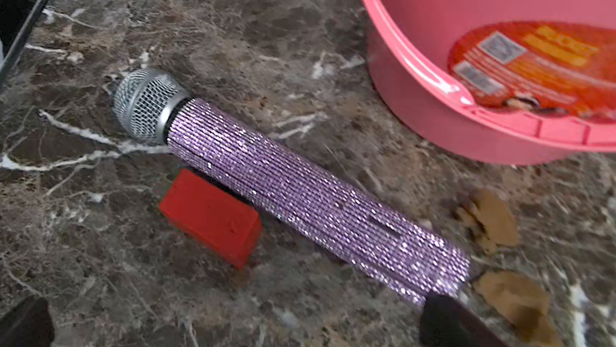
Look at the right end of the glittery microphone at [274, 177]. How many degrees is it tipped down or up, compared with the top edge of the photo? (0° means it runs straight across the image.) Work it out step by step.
Ends: right [460, 291]; left [120, 83]
Result: 32° down.
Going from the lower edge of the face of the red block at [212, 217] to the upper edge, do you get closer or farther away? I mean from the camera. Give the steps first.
Normal (right, down, forward): (0.06, -0.38, -0.92)
Result: Farther away.
